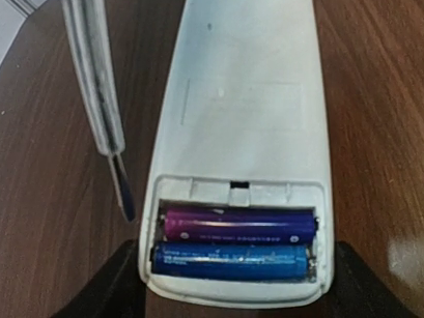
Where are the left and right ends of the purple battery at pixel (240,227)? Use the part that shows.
(164,220) and (316,229)
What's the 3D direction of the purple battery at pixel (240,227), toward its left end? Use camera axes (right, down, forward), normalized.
[-0.99, -0.06, 0.11]
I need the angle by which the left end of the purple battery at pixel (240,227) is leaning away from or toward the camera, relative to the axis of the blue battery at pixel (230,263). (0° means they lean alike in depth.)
Away from the camera by 1 degree.
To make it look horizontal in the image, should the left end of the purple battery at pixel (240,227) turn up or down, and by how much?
Turn it down by 3 degrees.
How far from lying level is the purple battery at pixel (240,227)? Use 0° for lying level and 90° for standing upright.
29 degrees.
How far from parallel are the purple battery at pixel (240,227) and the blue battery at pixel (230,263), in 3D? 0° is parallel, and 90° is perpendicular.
2 degrees.
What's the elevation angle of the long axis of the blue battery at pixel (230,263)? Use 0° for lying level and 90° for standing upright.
29 degrees.
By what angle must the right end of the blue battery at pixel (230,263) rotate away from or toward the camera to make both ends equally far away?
Turn it away from the camera by 2 degrees.
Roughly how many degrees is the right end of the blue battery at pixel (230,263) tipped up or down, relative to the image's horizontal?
Down by 2 degrees.
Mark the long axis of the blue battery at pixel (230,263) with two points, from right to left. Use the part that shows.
(308,263) and (152,258)
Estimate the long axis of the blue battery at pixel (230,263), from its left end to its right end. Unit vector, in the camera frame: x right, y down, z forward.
[1.00, 0.03, -0.09]
